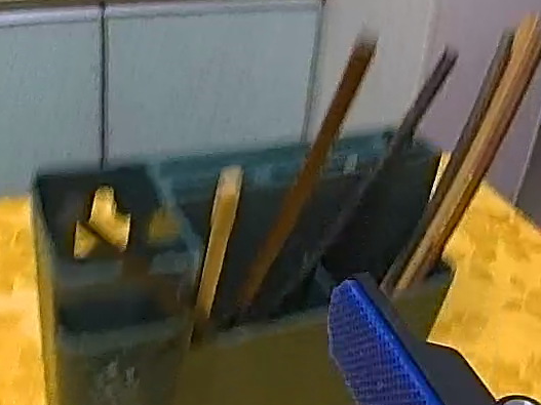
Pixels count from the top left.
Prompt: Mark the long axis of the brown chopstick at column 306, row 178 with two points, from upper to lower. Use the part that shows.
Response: column 370, row 37 and column 235, row 316

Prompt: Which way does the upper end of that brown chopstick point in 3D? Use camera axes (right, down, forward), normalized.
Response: [0.30, -0.65, -0.70]

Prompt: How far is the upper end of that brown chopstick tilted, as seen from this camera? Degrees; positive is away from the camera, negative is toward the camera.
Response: -44

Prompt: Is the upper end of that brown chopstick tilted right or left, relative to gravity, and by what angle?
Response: 12 degrees right

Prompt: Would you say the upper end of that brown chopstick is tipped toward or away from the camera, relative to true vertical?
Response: toward the camera

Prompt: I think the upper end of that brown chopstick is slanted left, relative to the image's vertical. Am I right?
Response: no

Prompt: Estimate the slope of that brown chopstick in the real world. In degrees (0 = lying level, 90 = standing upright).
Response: 73 degrees

